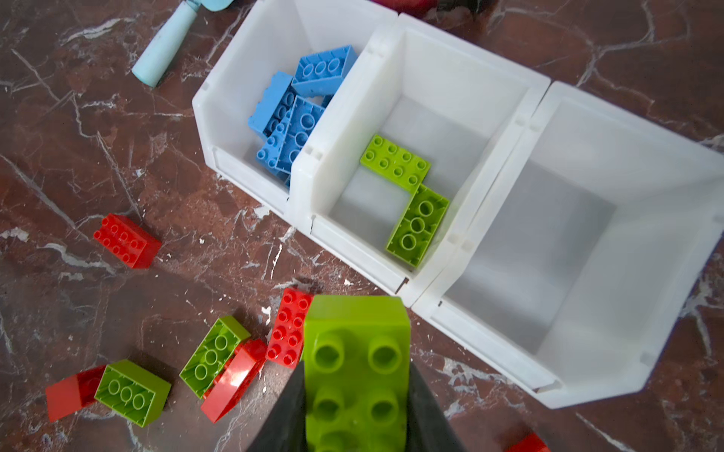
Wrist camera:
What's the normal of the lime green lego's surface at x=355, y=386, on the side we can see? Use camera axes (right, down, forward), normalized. x=0.03, y=0.09, z=-1.00
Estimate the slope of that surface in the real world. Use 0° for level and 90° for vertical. 17°
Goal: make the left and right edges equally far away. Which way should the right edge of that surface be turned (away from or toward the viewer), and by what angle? Turn it 1° toward the viewer
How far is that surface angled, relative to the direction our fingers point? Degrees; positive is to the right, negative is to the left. -1
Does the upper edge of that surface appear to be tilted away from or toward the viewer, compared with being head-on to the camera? Toward
